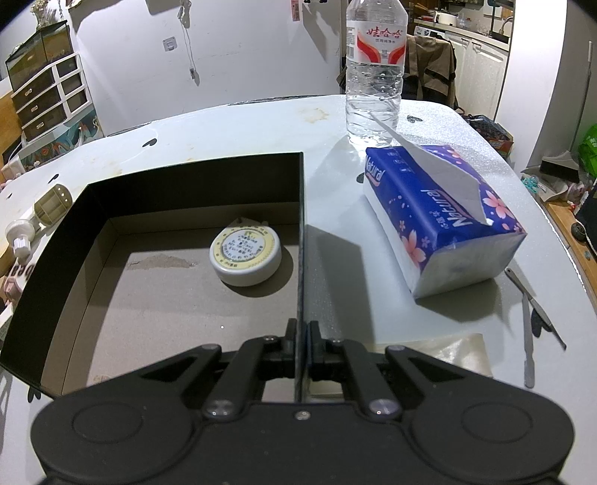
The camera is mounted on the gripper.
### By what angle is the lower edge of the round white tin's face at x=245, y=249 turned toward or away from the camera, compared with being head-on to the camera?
Toward by 43°

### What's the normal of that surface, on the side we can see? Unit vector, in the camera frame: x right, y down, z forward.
x=-0.06, y=-0.69, z=-0.72

